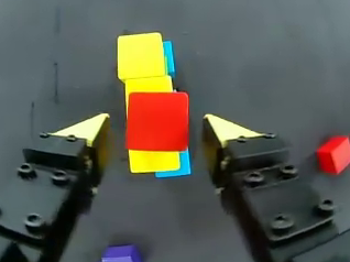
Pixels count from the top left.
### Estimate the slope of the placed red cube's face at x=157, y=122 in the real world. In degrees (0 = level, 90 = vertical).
1 deg

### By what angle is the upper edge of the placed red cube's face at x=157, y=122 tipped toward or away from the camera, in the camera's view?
away by 2 deg

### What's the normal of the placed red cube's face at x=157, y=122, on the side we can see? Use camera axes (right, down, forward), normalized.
(0.01, 0.01, -1.00)

